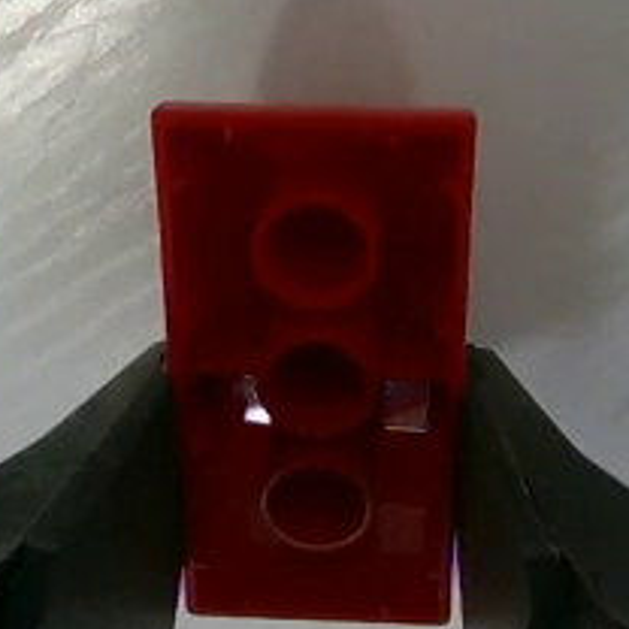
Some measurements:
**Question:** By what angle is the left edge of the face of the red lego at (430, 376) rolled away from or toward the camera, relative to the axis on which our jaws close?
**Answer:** away from the camera by 1 degree

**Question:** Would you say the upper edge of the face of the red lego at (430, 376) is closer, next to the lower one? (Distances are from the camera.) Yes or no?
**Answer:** yes

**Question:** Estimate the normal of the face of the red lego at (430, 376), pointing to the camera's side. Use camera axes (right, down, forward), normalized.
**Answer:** x=-0.07, y=0.40, z=-0.91

